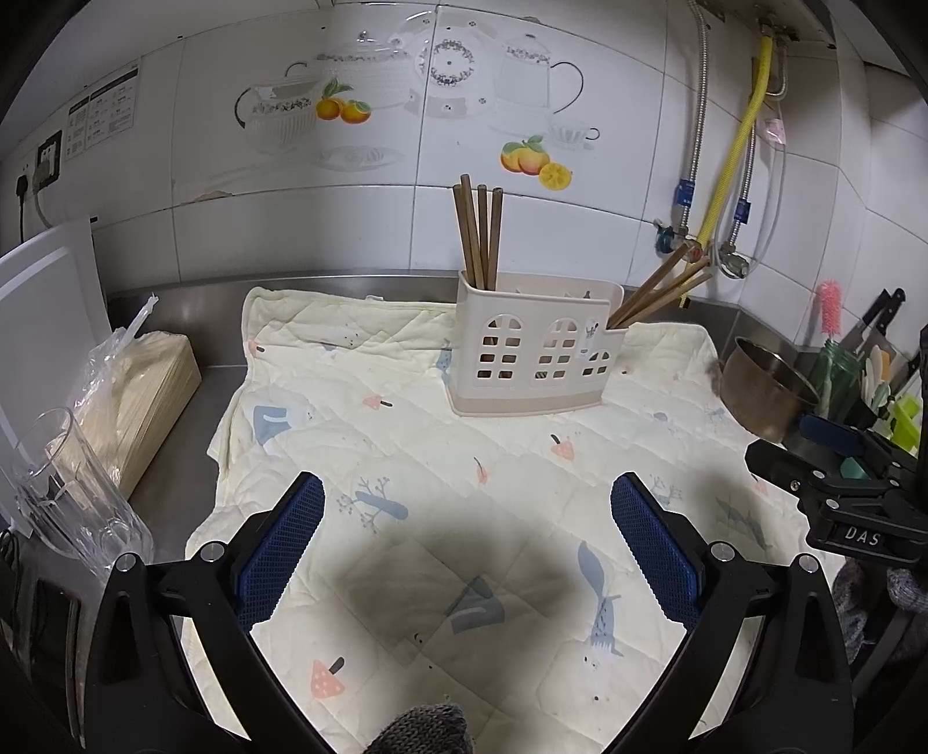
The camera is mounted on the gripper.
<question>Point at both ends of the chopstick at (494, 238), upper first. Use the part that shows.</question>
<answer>(498, 187) and (490, 290)</answer>
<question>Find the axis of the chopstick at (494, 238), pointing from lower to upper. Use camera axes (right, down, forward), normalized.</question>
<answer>(0.00, -0.53, -0.85)</answer>
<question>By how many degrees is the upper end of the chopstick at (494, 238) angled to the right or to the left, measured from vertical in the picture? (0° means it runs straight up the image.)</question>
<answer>Right by 4°.</answer>
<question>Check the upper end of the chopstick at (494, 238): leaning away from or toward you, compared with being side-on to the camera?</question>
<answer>Toward.</answer>
